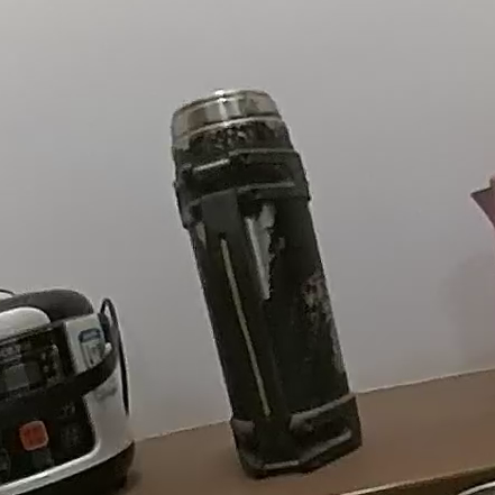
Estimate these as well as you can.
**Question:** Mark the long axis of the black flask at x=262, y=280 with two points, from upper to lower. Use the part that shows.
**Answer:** x=217, y=91 and x=304, y=471

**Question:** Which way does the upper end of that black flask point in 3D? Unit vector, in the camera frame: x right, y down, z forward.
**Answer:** [-0.22, -0.97, 0.08]

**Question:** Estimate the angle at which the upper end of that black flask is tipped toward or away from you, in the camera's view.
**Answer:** 2° away from me

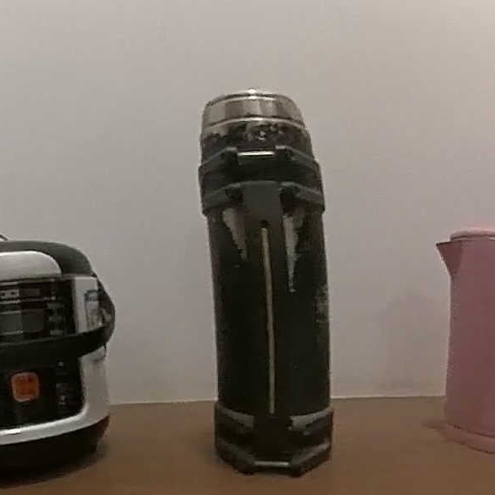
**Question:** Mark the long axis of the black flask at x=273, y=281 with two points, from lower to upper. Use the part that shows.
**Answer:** x=276, y=475 and x=248, y=90

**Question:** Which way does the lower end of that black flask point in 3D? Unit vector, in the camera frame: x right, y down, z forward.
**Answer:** [0.06, 0.99, -0.11]

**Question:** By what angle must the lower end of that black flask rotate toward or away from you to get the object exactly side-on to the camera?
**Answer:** turn it 3° away from me

